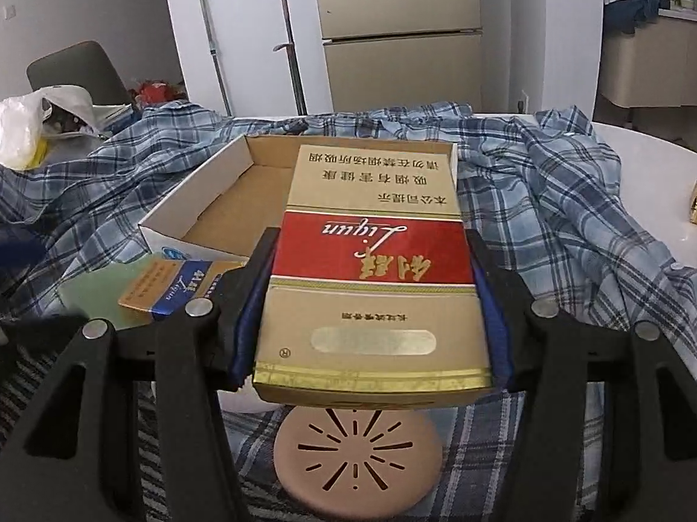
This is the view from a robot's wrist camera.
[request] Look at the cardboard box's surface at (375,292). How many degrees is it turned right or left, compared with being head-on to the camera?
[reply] 6 degrees right
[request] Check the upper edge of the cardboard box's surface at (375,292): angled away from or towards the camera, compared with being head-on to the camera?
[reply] away from the camera
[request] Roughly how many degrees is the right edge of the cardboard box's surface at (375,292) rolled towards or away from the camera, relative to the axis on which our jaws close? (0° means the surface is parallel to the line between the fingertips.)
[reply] 4 degrees away from the camera
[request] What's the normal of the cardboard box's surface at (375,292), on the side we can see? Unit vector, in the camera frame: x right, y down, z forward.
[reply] (0.04, -0.57, -0.82)
